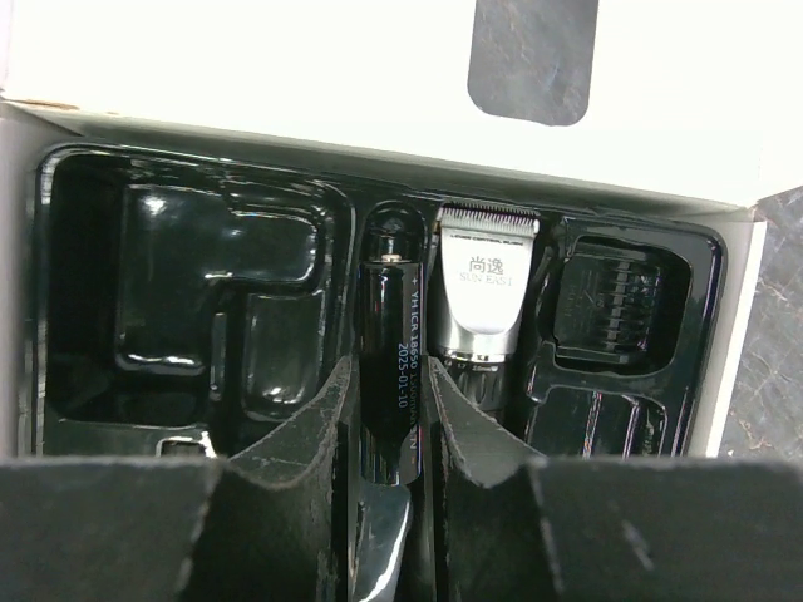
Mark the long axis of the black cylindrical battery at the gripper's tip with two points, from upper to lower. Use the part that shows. (392, 255) and (389, 483)
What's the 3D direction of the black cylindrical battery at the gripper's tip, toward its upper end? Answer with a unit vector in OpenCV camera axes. x=0.02, y=-0.98, z=-0.20
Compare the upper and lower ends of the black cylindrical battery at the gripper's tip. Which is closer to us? Upper
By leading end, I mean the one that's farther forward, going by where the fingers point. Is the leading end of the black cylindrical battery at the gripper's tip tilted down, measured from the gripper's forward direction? No
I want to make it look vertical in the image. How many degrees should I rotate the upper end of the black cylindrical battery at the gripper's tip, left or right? Turn it left by 1 degree
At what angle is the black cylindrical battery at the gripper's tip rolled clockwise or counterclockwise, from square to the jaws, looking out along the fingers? Clockwise by 2 degrees
